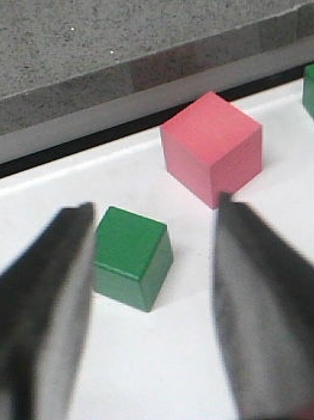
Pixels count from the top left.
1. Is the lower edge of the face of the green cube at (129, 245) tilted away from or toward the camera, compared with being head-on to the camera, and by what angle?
30° toward
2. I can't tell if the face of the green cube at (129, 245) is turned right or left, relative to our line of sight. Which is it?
Left
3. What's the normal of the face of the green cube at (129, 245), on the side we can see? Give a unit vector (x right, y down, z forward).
[-0.14, -0.54, -0.83]
